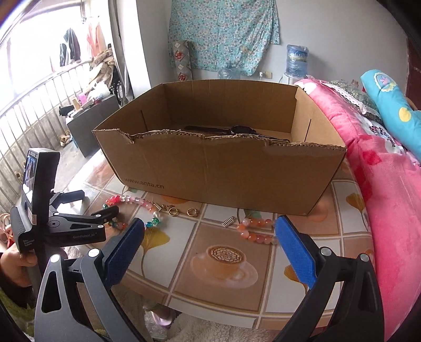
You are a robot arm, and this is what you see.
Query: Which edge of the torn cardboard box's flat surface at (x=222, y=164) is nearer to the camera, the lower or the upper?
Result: The upper edge
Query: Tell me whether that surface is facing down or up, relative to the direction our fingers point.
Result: Down
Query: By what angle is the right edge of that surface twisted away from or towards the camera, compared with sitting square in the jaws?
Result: Towards the camera by 14 degrees
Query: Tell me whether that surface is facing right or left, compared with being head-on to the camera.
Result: Left
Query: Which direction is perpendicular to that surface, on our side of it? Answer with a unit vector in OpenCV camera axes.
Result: x=-0.24, y=0.71, z=-0.67
